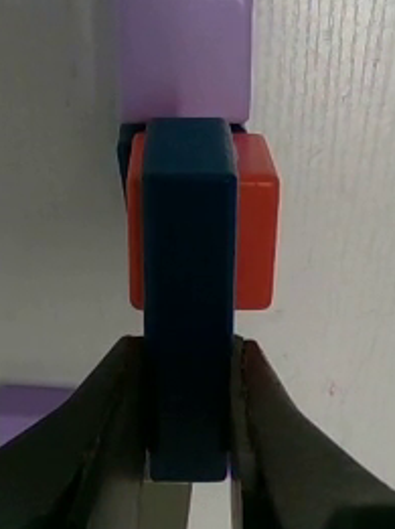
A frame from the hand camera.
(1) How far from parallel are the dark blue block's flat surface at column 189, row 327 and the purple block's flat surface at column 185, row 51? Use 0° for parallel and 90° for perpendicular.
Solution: 1 deg.
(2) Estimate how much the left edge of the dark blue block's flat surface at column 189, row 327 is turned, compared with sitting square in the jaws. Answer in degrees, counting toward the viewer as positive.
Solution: 3
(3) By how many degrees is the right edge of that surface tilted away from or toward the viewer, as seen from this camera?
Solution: 1 deg away.
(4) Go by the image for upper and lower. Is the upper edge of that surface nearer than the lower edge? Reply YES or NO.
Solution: YES
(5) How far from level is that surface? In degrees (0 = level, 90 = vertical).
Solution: 1 deg.
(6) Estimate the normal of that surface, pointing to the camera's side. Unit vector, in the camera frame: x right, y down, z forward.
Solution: (0.02, 0.45, -0.89)
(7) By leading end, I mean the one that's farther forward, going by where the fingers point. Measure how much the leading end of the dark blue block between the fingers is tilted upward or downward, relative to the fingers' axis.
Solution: 65 deg up.
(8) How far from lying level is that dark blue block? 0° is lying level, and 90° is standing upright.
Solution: 0 deg.
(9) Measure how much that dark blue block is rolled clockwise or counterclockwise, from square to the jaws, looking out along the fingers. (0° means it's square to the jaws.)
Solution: 0 deg.
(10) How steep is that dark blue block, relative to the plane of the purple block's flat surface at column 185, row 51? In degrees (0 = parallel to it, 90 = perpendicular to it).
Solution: 0 deg.
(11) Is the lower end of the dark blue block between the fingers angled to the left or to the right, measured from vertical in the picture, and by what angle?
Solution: 1 deg right.
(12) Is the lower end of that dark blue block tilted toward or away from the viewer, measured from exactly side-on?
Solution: Away.
